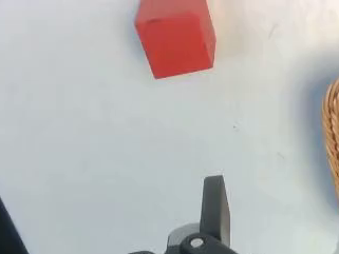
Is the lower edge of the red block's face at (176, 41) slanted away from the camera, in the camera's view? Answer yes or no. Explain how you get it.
Normal (right, down, forward): [-0.11, 0.59, -0.80]
Result: yes

